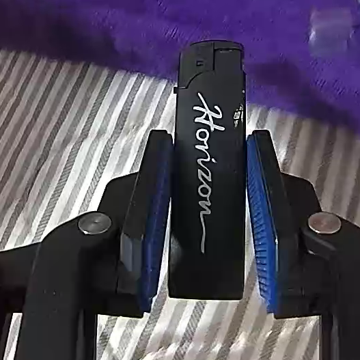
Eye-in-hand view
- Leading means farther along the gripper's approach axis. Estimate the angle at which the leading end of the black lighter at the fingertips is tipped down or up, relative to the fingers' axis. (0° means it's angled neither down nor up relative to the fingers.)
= Up by 48 degrees.
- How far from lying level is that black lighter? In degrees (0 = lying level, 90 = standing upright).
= 7 degrees.
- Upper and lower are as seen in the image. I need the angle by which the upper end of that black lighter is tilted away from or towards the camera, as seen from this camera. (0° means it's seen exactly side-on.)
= Away by 10 degrees.
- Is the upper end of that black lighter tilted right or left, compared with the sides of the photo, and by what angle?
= Right by 1 degree.
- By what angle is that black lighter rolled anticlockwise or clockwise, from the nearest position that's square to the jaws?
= Clockwise by 2 degrees.
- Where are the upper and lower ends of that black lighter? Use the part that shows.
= (x=210, y=40) and (x=205, y=299)
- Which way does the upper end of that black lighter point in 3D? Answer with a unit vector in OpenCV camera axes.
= (0.04, -0.99, 0.13)
